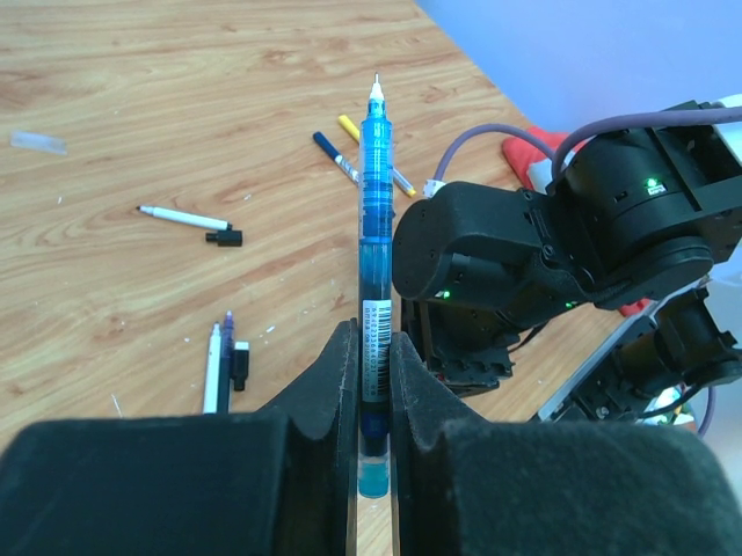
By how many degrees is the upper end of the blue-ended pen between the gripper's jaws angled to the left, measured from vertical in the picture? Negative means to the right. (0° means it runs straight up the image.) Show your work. Ends: upper x=378, y=74; lower x=373, y=497
Result: -1
